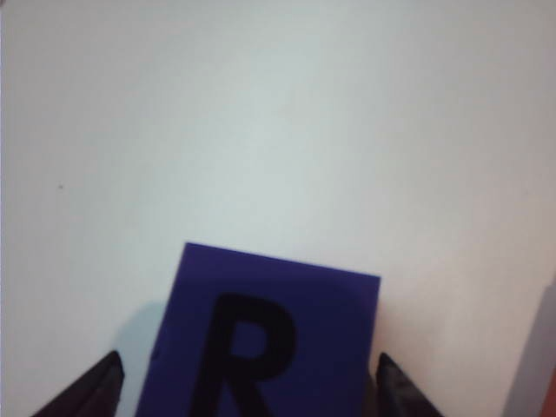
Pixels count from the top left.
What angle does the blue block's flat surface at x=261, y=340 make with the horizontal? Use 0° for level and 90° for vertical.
1°
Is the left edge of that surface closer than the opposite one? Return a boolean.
false
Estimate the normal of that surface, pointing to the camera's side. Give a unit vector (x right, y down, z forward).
x=-0.21, y=-0.31, z=-0.93
